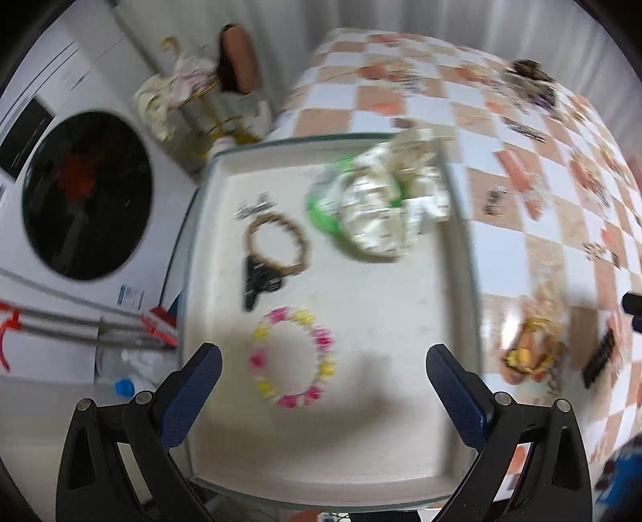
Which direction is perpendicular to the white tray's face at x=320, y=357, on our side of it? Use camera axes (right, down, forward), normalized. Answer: x=-0.12, y=-0.32, z=-0.94
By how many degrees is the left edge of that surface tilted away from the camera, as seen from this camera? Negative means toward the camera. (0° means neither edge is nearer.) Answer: 7
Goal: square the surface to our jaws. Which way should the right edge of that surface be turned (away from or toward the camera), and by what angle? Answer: turn it 7° away from the camera
